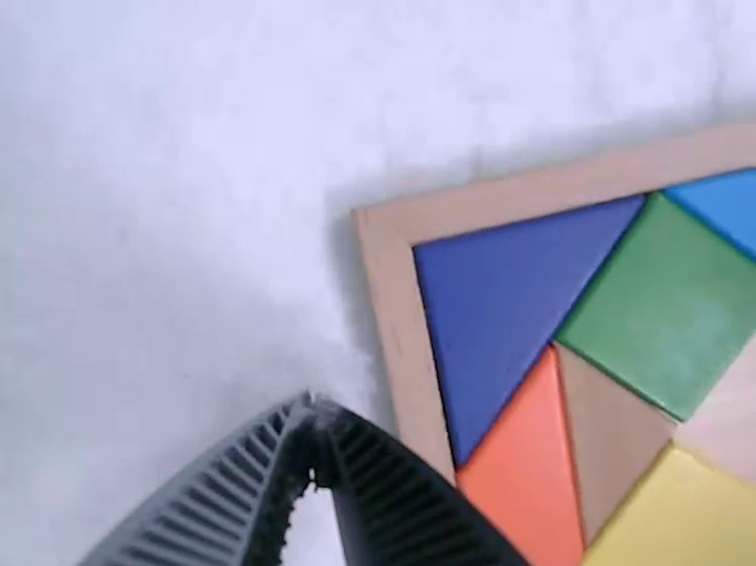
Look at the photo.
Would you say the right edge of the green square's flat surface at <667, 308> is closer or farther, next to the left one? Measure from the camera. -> farther
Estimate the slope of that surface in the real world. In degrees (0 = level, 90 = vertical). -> 4 degrees
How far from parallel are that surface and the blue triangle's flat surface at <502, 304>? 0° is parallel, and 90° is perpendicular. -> 4 degrees
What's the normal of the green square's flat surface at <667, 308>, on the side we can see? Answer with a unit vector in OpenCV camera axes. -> x=0.14, y=0.22, z=-0.97
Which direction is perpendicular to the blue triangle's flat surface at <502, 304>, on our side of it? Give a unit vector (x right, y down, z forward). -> x=0.10, y=0.16, z=-0.98
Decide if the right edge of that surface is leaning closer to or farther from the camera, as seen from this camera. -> farther
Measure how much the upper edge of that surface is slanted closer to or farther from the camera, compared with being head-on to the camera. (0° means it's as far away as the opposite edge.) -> closer by 12 degrees
